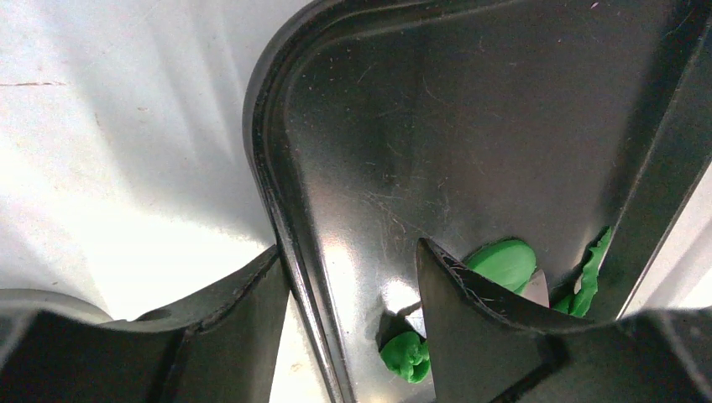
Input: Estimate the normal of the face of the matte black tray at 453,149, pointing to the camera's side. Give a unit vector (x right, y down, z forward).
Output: [0.40, 0.51, -0.76]
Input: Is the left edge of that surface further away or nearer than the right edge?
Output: nearer
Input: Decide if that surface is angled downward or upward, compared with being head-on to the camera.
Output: down
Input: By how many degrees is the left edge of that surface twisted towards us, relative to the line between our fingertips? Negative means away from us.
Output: 24
